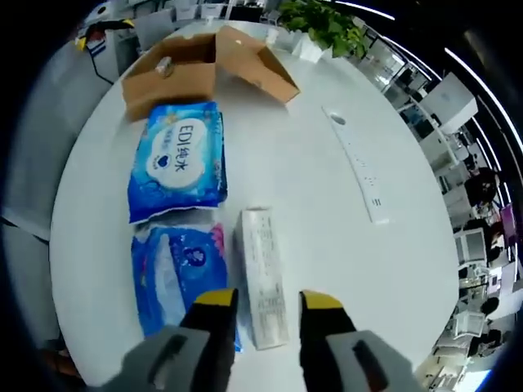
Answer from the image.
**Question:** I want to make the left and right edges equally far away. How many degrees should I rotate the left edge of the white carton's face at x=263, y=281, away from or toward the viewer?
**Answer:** Turn it 16° away from the viewer.

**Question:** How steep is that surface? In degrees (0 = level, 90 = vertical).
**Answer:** 2°.

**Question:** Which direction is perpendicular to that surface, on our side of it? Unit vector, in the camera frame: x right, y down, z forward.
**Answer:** [0.26, -0.41, -0.87]

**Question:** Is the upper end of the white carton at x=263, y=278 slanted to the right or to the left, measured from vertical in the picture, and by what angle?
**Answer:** 9° to the left.

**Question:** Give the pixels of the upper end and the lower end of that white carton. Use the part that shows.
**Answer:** x=253, y=208 and x=274, y=348

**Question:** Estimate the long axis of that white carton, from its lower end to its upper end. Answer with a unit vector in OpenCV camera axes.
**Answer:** [-0.13, -0.91, 0.39]

